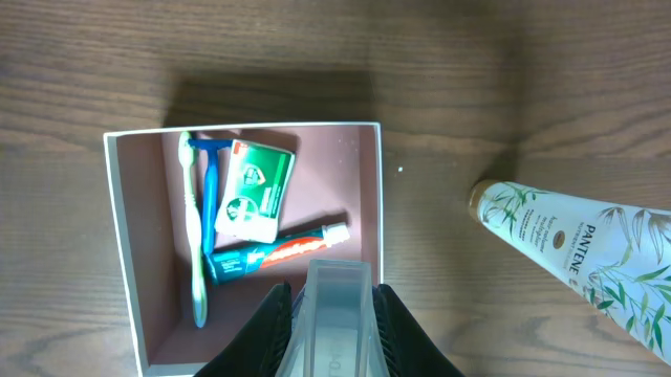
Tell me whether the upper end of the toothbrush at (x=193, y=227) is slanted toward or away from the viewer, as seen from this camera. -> Toward
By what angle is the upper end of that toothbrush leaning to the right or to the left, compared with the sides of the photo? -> 6 degrees left
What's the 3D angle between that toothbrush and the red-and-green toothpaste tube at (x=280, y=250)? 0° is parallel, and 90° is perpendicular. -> 74 degrees
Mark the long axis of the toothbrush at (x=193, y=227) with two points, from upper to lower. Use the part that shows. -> (x=183, y=132) and (x=203, y=326)
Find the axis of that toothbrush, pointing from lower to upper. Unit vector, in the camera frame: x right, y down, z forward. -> [-0.01, -0.98, -0.20]
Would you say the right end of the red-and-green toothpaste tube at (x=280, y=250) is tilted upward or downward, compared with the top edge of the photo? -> Up
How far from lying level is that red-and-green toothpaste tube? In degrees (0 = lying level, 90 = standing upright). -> 1 degree
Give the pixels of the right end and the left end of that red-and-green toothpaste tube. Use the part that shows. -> (x=347, y=229) and (x=208, y=272)
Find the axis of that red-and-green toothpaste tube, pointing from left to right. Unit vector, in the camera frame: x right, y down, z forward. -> [0.96, -0.29, 0.01]
